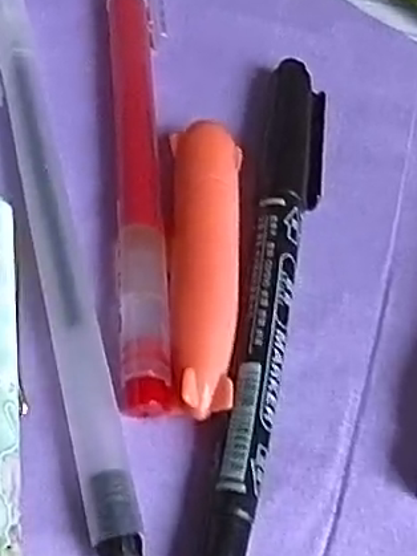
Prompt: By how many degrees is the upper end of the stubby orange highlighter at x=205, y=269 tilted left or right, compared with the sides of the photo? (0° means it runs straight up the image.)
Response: 1° right

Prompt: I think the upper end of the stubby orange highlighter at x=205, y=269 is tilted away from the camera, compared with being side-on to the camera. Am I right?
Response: yep

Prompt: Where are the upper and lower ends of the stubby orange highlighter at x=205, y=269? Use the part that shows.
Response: x=204, y=119 and x=201, y=420

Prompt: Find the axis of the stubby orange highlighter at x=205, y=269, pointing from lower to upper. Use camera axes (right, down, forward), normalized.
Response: [0.02, -0.86, 0.52]

